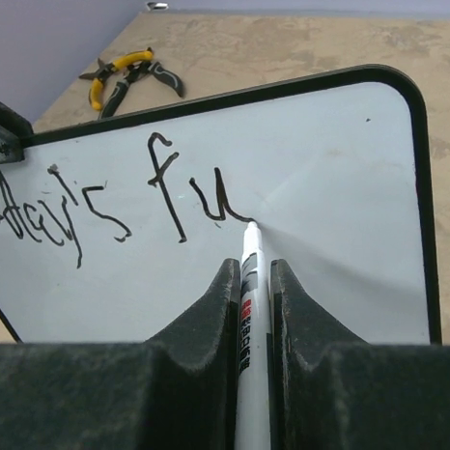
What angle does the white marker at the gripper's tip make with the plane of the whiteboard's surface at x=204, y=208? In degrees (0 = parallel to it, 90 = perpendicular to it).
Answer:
71 deg
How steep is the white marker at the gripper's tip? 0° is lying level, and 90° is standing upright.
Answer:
32 deg
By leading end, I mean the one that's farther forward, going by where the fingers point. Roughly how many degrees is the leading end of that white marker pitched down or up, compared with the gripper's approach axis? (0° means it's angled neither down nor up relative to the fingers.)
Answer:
down by 26 deg
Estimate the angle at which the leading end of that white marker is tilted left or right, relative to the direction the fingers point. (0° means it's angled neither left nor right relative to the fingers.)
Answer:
left by 1 deg
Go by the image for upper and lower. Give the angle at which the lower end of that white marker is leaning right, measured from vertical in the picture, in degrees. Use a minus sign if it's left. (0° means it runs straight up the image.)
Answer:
0
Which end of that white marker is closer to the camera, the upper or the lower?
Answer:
lower
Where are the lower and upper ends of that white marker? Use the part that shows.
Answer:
x=255, y=449 and x=254, y=222
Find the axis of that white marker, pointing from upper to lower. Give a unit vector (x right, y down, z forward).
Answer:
(-0.06, 0.36, -0.93)
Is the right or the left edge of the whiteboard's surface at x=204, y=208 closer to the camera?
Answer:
right
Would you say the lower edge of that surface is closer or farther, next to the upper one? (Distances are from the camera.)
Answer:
farther
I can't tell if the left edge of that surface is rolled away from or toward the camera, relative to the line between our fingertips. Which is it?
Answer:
away
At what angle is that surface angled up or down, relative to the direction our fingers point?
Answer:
up by 16 deg
